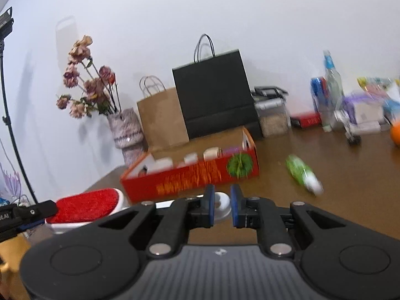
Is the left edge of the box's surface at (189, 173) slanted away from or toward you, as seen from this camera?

away from me

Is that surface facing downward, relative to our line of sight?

yes

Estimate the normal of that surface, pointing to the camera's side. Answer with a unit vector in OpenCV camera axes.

(-0.09, 0.31, -0.94)

